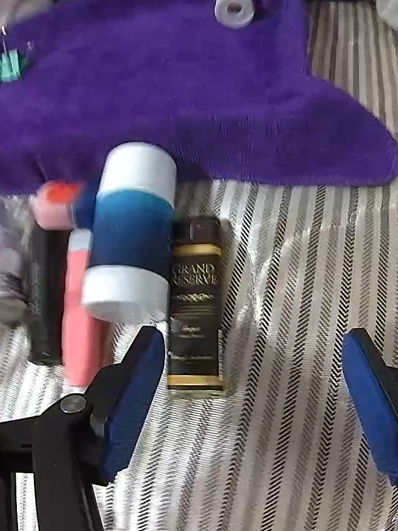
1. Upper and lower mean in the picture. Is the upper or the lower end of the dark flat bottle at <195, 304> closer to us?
Lower
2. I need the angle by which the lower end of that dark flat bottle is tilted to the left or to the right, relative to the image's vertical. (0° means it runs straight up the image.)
3 degrees left
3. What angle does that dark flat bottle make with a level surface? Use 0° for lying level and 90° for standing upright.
1 degree
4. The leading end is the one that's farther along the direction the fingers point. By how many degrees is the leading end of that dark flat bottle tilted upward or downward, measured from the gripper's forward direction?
48 degrees up
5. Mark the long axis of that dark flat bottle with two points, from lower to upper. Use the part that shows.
<192, 394> and <200, 213>
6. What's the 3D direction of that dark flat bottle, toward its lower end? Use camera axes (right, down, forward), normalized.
x=-0.05, y=0.92, z=-0.39
